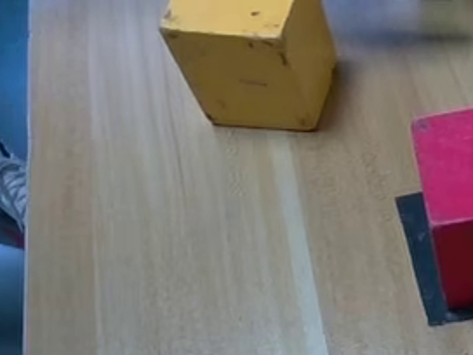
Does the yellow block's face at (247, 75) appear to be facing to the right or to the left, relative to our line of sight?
left

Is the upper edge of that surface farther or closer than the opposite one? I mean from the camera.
closer

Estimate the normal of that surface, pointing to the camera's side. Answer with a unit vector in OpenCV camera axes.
x=-0.31, y=0.72, z=-0.62

